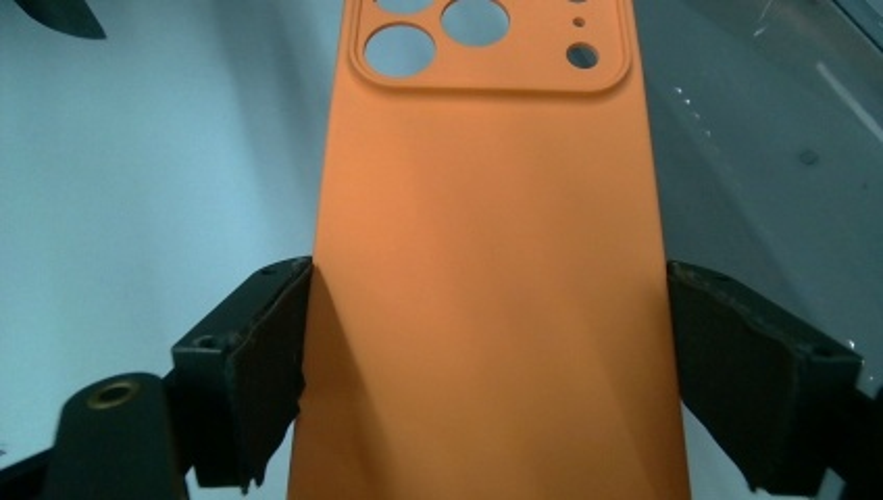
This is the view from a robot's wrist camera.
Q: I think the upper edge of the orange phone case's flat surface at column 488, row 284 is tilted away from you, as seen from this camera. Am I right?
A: yep
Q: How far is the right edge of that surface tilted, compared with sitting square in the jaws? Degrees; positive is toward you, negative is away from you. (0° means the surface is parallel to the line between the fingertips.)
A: 2
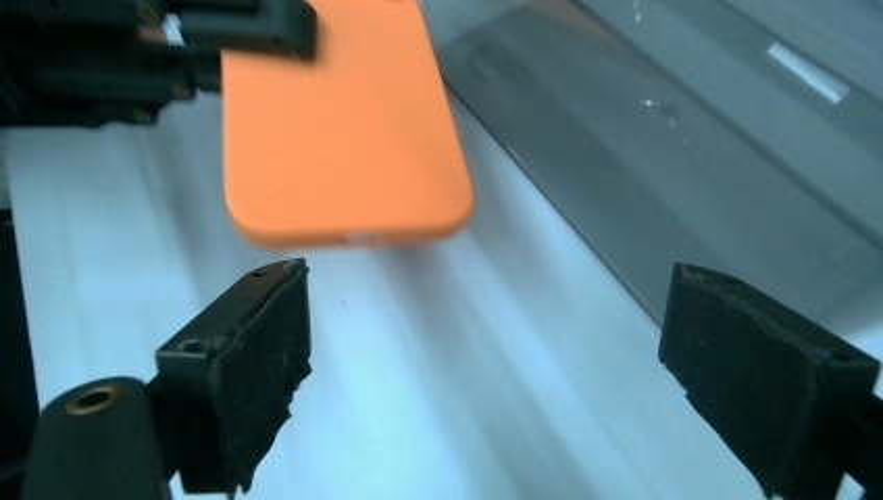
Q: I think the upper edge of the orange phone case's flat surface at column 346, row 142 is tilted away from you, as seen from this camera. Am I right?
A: yep
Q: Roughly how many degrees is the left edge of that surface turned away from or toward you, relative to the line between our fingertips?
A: 6 deg toward
